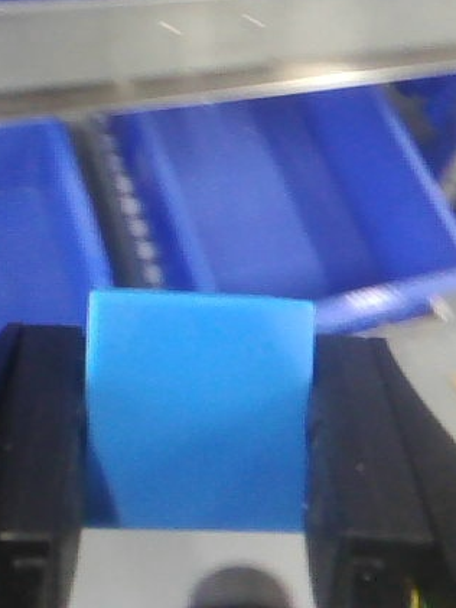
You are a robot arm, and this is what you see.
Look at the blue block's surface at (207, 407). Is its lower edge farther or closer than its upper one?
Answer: farther
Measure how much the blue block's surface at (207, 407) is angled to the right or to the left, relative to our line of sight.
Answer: 6 degrees right
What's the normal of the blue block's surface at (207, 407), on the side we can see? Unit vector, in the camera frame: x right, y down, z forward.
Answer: x=0.12, y=0.17, z=-0.98
